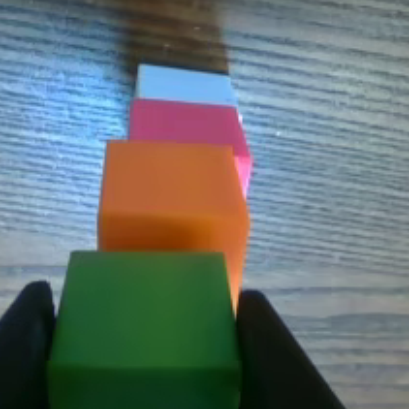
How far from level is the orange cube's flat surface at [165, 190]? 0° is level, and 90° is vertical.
85°
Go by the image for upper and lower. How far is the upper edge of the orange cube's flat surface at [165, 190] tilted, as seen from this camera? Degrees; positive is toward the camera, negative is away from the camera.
-54
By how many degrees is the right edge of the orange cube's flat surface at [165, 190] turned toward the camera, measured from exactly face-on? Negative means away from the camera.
-8
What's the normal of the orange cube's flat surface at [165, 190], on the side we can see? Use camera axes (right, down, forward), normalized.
[0.12, -0.80, -0.59]
